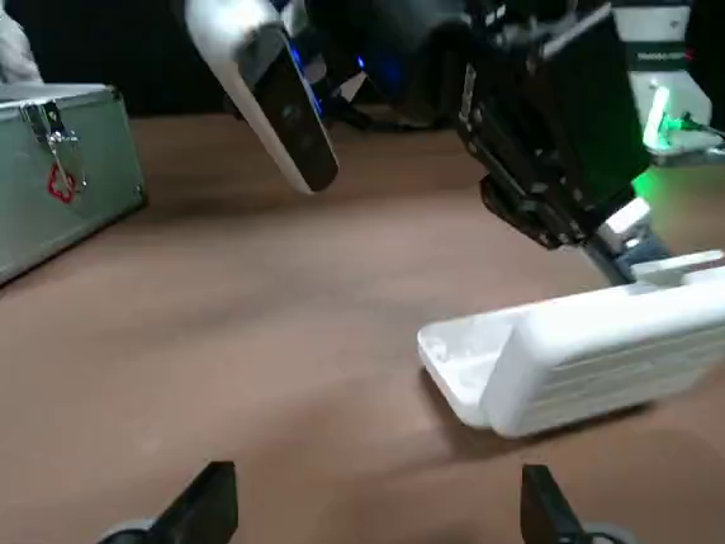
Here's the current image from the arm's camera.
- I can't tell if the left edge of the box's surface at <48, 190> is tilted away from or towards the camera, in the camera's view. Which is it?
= Towards
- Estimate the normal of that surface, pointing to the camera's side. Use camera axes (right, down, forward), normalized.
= (0.99, 0.05, -0.16)
